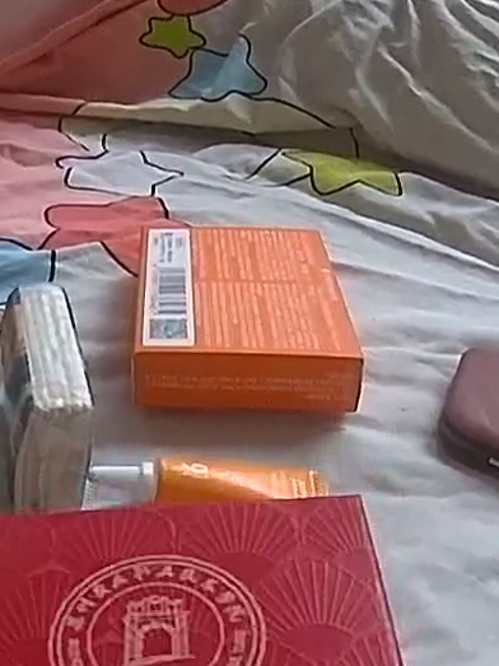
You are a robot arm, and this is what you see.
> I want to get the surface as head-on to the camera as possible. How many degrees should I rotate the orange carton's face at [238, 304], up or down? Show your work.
Normal (right, down, forward): x=0.08, y=-0.84, z=-0.54
Result: Turn it 59 degrees down.
